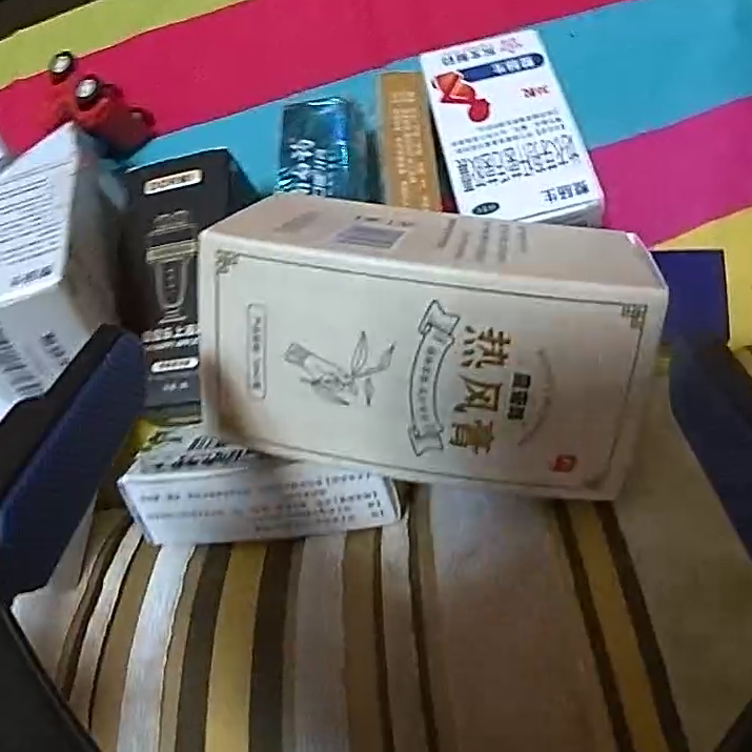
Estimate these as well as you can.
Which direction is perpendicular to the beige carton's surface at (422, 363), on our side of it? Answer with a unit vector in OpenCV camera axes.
x=-0.22, y=0.40, z=-0.89
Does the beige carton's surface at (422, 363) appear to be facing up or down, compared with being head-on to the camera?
down
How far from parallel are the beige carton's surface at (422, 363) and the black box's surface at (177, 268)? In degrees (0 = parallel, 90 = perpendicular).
37 deg
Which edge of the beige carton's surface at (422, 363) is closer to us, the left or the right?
right
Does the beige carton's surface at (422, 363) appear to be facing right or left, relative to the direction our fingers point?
left
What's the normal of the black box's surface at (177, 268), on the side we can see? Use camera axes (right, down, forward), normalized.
x=-0.20, y=-0.23, z=-0.95
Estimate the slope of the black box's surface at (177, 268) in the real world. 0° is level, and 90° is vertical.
2 deg
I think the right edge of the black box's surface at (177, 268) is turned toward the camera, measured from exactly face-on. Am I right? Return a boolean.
true
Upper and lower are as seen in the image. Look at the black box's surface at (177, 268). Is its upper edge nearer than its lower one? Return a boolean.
false
